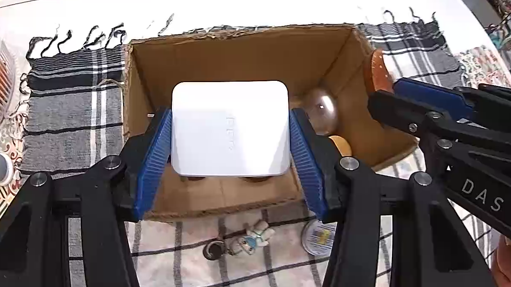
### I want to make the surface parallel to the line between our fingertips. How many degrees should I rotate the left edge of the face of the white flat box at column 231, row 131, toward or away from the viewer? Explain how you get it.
Normal (right, down, forward): (0.10, 0.20, -0.97)
Line between the fingertips: (0.99, -0.02, 0.11)
Result: turn it 1° toward the viewer

